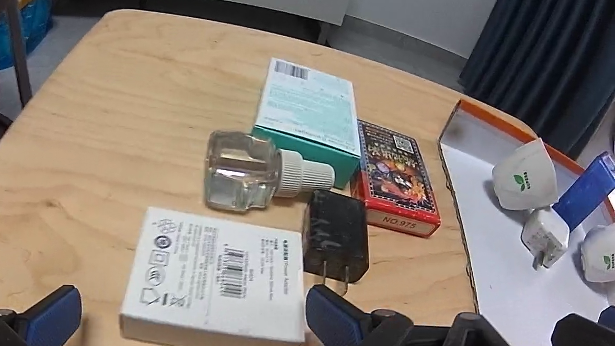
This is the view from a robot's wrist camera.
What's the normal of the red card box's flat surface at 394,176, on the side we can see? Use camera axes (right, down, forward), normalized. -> (0.32, -0.70, -0.64)
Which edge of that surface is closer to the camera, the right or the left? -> left
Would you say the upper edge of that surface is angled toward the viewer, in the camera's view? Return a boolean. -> false
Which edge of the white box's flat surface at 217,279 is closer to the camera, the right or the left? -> left
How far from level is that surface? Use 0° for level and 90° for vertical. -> 1 deg
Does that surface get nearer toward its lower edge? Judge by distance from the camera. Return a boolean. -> true
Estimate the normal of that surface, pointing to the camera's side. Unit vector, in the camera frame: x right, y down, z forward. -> (0.32, -0.68, -0.65)
